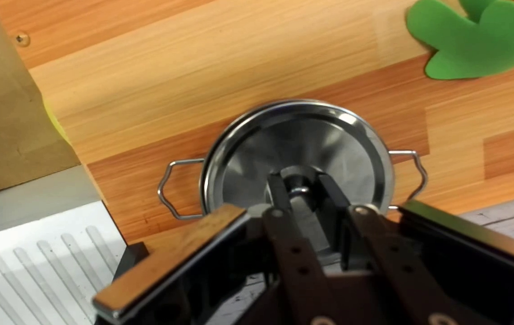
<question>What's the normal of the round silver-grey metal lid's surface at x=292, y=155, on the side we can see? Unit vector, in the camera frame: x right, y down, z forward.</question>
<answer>(0.04, 0.37, -0.93)</answer>
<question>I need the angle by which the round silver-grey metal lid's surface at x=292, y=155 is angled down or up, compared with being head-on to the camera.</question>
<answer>down by 21 degrees</answer>
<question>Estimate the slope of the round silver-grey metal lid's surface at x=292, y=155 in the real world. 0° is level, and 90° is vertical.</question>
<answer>2 degrees</answer>
